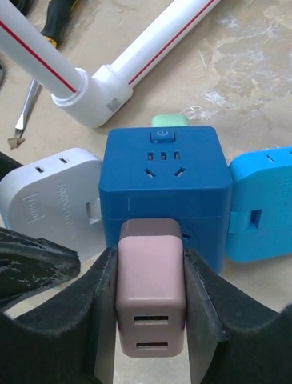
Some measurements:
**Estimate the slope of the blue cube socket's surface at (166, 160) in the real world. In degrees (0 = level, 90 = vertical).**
36°

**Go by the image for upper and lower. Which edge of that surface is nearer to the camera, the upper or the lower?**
the lower edge

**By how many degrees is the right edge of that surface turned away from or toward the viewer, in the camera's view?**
toward the viewer by 2°

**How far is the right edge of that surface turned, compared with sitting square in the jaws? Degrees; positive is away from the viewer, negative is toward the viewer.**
-2

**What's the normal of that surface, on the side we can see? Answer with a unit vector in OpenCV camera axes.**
[-0.06, -0.77, -0.64]

